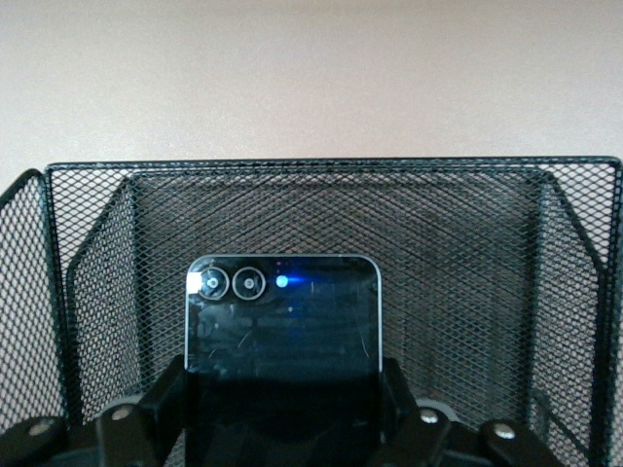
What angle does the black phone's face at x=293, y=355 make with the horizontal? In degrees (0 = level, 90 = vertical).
7°.
